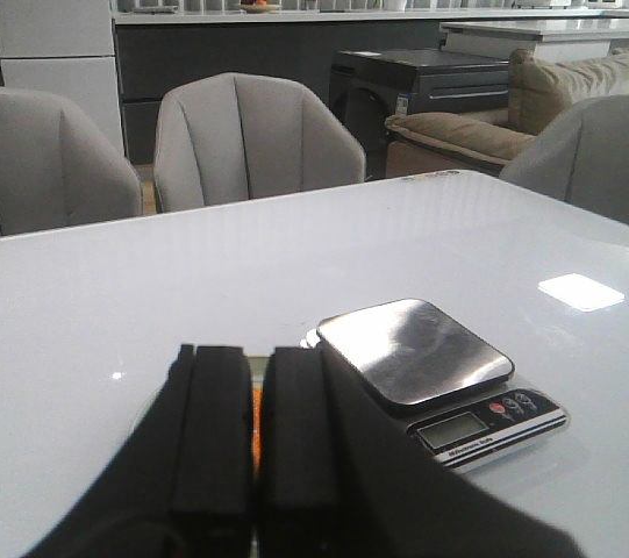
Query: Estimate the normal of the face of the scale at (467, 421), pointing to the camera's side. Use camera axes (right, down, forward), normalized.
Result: (0.10, -0.83, -0.54)
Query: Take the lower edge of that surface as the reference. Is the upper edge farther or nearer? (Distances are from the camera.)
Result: Farther.
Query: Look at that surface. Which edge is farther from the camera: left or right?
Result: The right edge.
